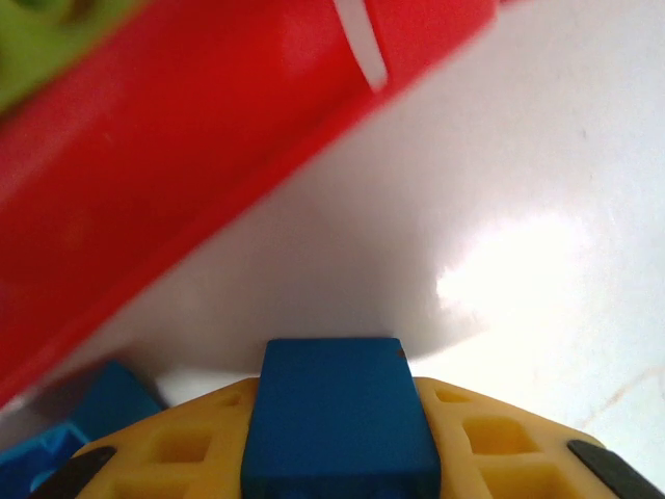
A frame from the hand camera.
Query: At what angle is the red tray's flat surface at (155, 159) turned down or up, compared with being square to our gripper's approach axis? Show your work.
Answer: Normal (right, down, forward): [0.18, 0.46, -0.87]
Fingers: [0.01, -0.43, 0.90]
Result: down by 2 degrees
